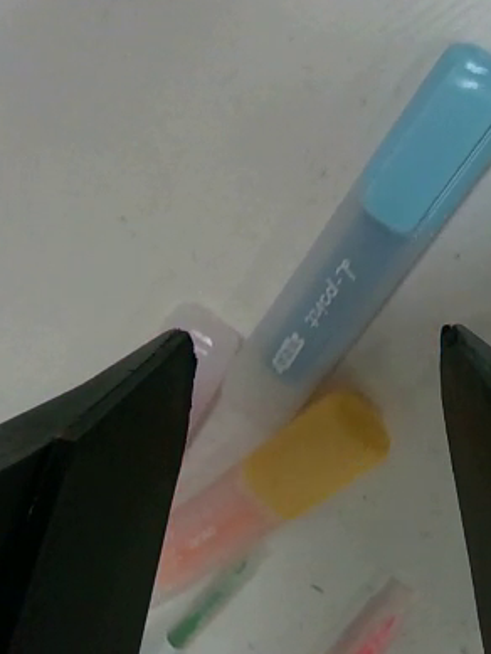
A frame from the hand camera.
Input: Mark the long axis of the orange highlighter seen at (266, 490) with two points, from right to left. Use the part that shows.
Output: (376, 409) and (143, 579)
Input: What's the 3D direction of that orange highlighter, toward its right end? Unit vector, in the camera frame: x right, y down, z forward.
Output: [0.59, -0.55, -0.59]
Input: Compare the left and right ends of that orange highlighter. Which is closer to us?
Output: Right
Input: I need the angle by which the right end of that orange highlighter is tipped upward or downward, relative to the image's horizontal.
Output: Up by 36°
